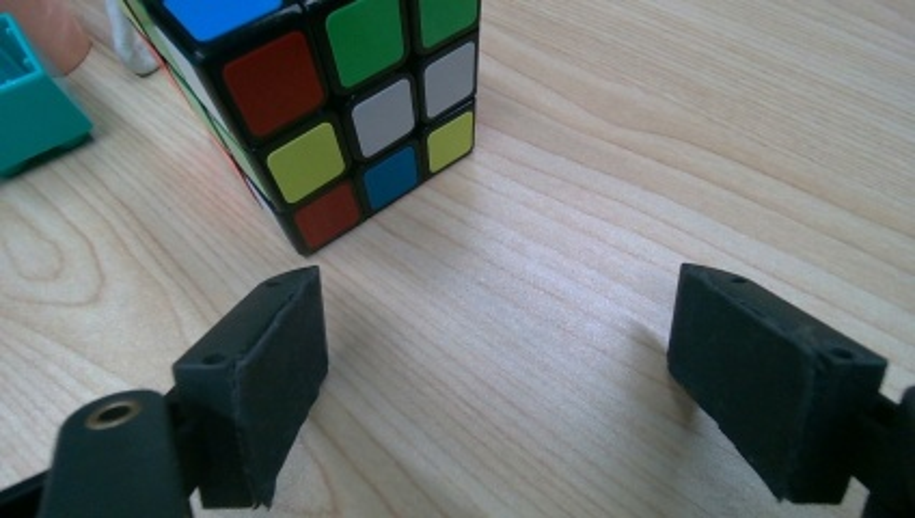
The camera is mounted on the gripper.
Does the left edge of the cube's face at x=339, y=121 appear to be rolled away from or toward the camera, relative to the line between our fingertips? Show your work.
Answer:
Normal (right, down, forward): x=0.65, y=0.64, z=-0.42
Line between the fingertips: x=1.00, y=0.01, z=0.01
Result: toward
